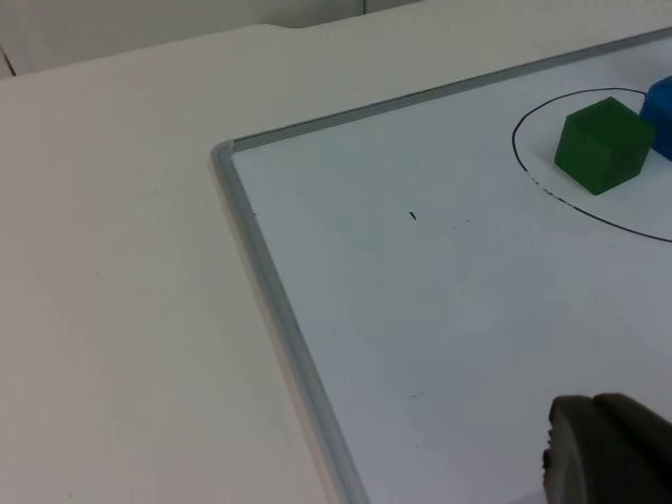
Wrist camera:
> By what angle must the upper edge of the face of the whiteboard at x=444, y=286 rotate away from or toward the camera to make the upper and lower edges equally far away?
turn it toward the camera by 39°
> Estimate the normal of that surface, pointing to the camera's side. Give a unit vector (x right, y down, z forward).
(-0.04, -0.66, -0.75)
